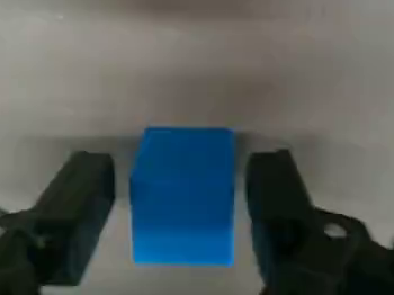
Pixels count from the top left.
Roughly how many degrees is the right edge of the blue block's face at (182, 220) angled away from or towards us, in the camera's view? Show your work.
Normal (right, down, forward): [-0.06, 0.44, -0.90]
Result: 6° towards.

